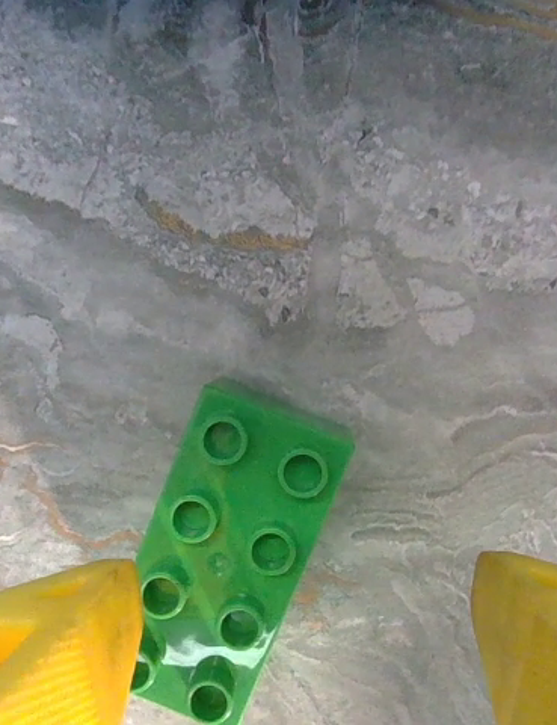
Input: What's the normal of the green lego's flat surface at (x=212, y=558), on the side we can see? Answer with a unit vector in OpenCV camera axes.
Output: (-0.07, 0.03, -1.00)
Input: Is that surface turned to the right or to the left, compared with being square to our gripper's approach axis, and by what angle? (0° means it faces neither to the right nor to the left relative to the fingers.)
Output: to the left by 2°
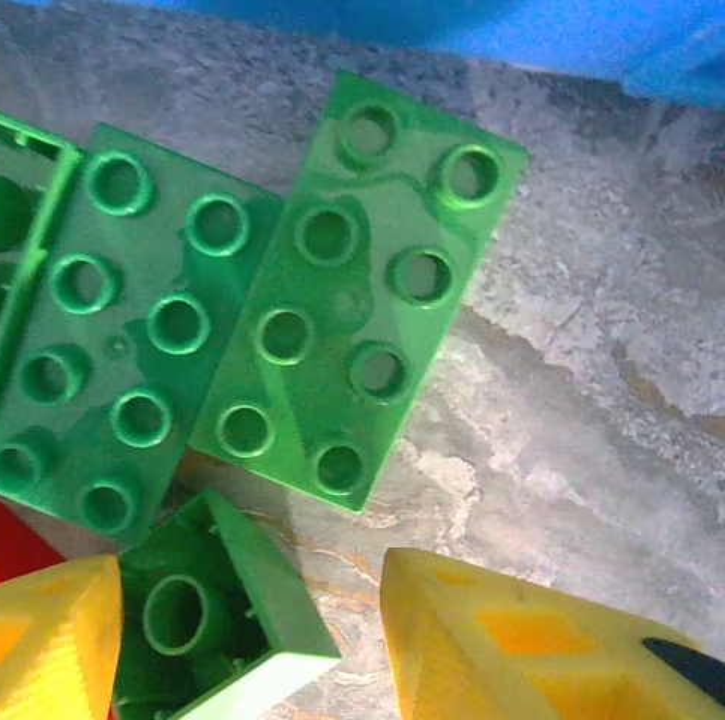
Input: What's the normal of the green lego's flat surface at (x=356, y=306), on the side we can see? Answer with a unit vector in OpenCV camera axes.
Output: (0.18, 0.16, -0.97)
